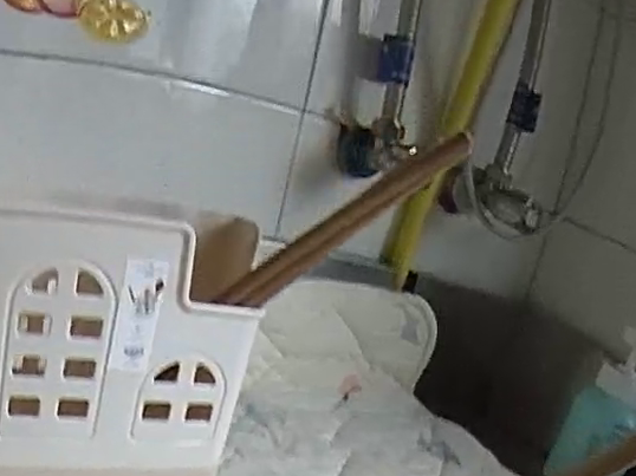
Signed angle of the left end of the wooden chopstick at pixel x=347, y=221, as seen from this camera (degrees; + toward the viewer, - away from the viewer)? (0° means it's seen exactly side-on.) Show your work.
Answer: Ends: left x=226, y=312; right x=469, y=136
Axis, right to left (right, down, forward): (-0.76, 0.60, 0.25)
Result: -12
